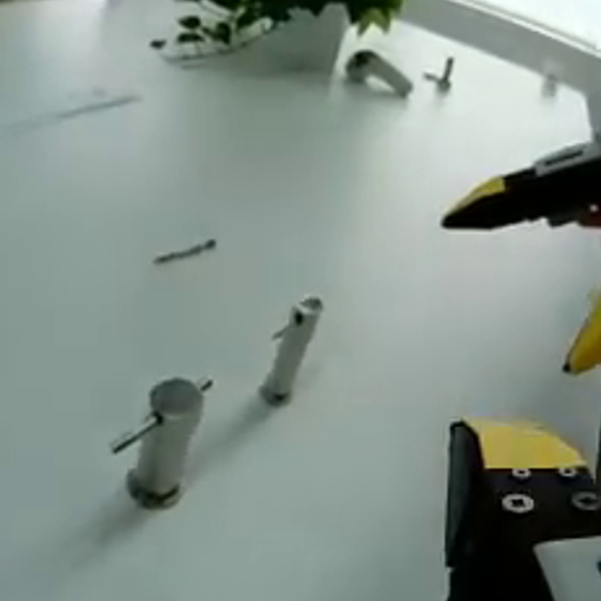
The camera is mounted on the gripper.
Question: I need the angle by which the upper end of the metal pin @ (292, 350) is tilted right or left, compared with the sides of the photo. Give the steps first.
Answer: Ends: upper (311, 296); lower (271, 404)
Result: 20 deg right

